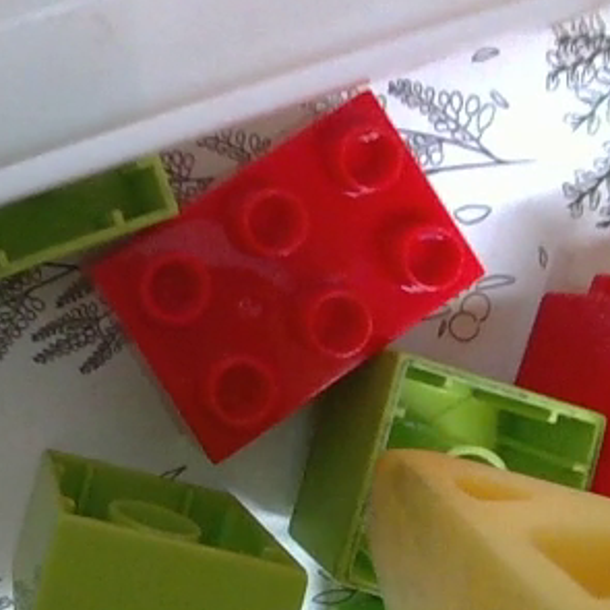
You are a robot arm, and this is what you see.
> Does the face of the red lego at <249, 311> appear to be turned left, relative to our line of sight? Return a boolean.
false
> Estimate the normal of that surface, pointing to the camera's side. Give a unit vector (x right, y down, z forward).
[0.35, 0.05, -0.93]
